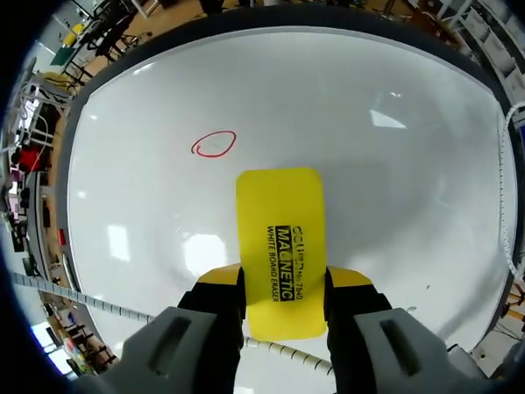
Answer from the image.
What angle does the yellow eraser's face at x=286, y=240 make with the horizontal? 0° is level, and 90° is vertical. 7 deg.
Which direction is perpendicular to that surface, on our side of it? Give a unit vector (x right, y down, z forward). (-0.08, -0.11, -0.99)
